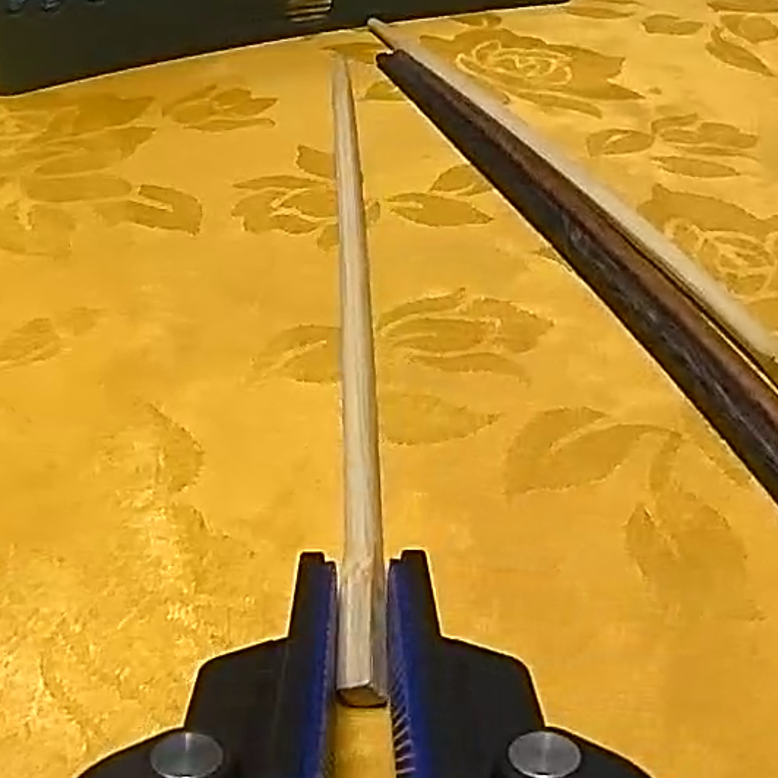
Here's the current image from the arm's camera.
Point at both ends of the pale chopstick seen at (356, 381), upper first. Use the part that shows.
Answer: (345, 57) and (366, 705)
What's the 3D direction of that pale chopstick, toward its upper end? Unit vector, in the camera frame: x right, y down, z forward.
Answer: x=-0.05, y=-0.71, z=0.70
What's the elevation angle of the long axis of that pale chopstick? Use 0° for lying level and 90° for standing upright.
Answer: 1 degree
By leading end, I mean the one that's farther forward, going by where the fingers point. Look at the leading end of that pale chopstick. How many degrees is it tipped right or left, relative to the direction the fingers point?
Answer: 1 degree left
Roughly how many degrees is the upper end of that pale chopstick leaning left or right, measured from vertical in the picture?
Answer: 2 degrees left
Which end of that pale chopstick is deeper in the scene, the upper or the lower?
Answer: upper
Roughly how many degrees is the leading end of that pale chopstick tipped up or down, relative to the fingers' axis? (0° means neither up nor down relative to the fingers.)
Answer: 28 degrees up
